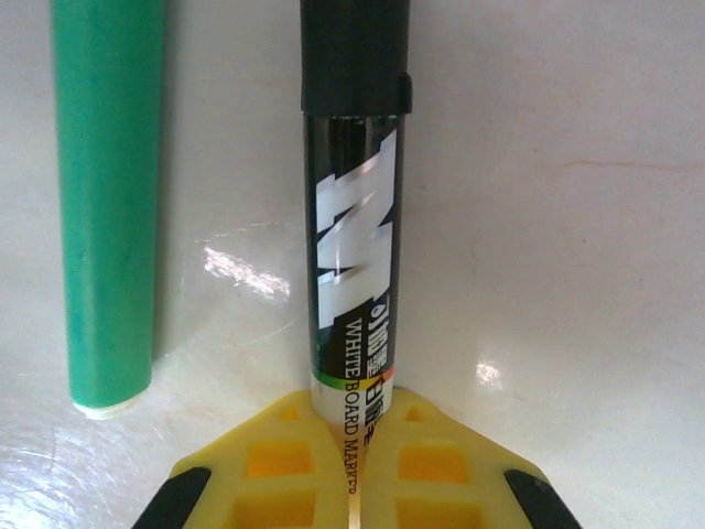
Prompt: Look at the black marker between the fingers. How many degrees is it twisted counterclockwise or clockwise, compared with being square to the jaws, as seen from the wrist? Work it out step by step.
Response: Ends: upper column 354, row 0; lower column 353, row 493
Axis, lower to upper (right, down, forward): (0.00, -0.94, -0.33)
Fingers: (0.01, -0.45, 0.89)
Result: 0 degrees

